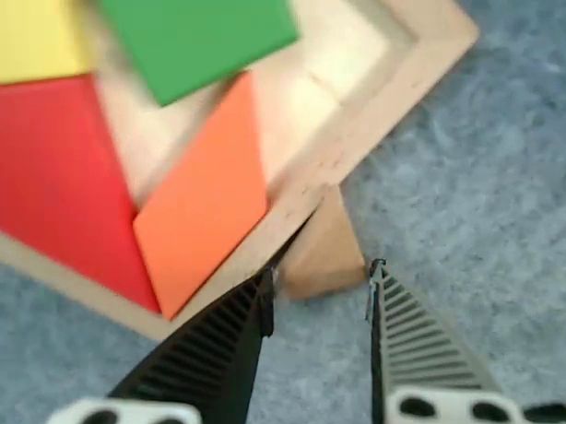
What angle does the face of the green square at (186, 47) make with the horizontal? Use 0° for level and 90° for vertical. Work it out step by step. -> Normal (right, down, forward): [-0.03, 0.41, -0.91]
Up: [-0.02, 0.45, -0.90]
Result: 2°
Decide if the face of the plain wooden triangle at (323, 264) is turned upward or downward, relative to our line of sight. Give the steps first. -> Normal (right, down, forward): [0.08, 0.63, -0.78]
Result: Down
